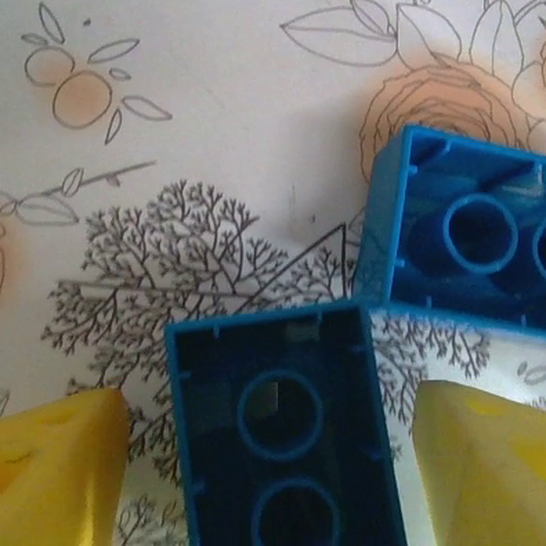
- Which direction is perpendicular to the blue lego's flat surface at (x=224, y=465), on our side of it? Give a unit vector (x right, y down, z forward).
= (0.13, -0.09, -0.99)
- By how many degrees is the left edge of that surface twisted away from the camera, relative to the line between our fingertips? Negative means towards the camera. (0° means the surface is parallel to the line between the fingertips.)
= -7
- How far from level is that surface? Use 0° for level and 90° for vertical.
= 1 degree
